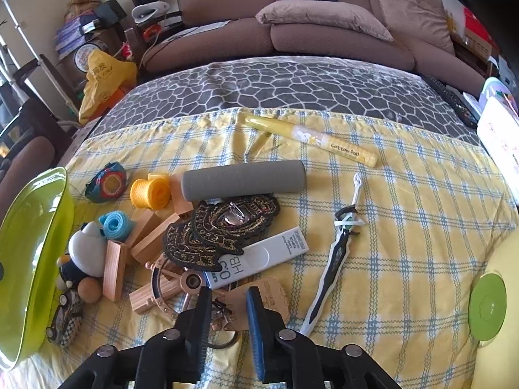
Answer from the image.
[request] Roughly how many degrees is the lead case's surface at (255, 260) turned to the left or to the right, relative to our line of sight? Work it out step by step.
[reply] Normal (right, down, forward): [0.13, -0.46, -0.88]
Result: right by 7°
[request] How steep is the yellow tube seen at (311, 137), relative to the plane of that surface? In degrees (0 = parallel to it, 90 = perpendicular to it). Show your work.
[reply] Ends: right (377, 163); left (242, 118)
Axis, left to right (right, down, forward): [0.88, 0.35, -0.33]
Other normal: [0.13, -0.46, -0.88]
Result: 14°
